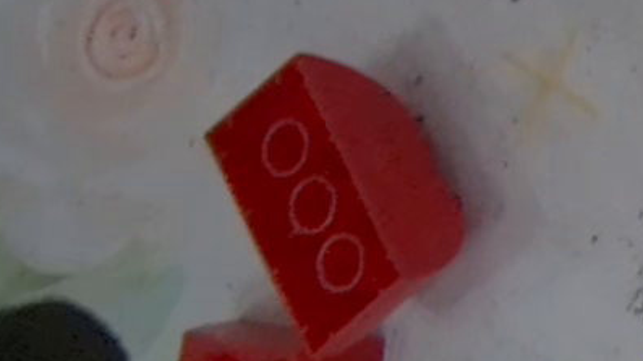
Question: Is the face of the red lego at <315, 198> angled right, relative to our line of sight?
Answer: No

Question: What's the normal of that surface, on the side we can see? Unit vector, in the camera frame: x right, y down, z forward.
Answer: [-0.80, -0.05, -0.60]

